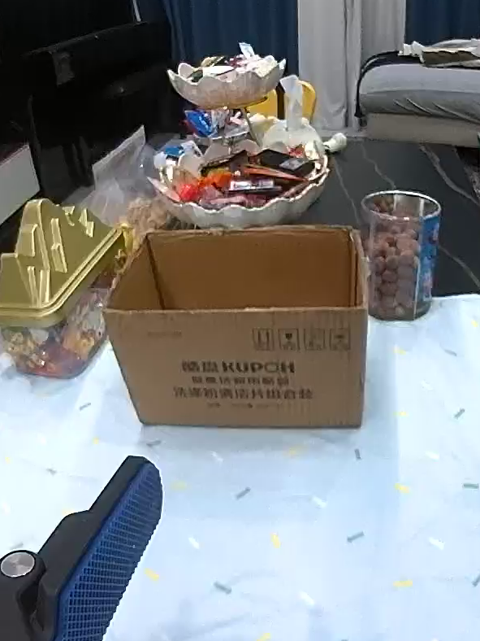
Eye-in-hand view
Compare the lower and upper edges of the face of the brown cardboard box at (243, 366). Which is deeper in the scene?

lower

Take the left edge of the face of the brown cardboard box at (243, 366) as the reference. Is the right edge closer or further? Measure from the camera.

closer

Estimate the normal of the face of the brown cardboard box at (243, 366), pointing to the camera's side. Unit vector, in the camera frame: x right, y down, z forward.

x=-0.14, y=0.62, z=-0.77

